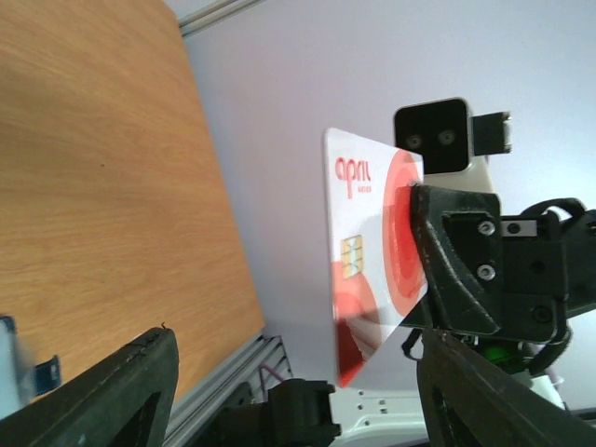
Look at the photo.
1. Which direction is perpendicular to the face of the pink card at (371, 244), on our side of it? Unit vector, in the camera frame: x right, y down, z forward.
[0.85, -0.04, -0.53]
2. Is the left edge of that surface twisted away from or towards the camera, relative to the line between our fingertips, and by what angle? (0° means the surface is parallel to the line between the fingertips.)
towards the camera by 58 degrees
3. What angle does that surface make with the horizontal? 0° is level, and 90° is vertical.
24 degrees
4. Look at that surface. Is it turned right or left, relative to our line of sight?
right
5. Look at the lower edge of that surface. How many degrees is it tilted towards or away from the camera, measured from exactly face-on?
towards the camera by 3 degrees
